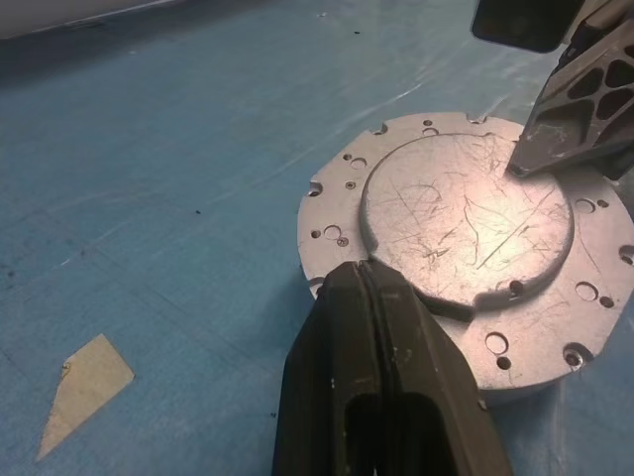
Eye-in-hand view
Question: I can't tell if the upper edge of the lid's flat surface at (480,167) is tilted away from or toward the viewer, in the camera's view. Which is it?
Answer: away

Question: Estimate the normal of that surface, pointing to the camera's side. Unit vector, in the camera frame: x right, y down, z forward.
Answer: x=-0.05, y=-0.55, z=-0.83

